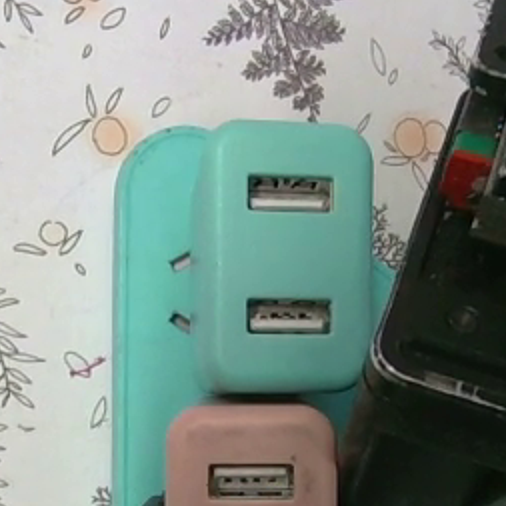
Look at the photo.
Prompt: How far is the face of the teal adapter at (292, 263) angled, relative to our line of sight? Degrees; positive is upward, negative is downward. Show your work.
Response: Normal (right, down, forward): x=0.07, y=-0.21, z=-0.98
Result: 11

